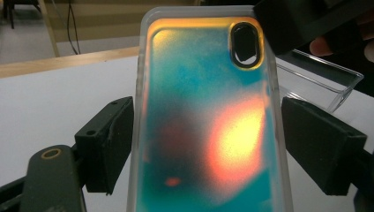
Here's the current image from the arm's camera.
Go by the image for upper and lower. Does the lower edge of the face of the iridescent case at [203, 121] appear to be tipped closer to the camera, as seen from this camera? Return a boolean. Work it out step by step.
Normal (right, down, forward): [-0.03, -0.24, -0.97]
Result: true
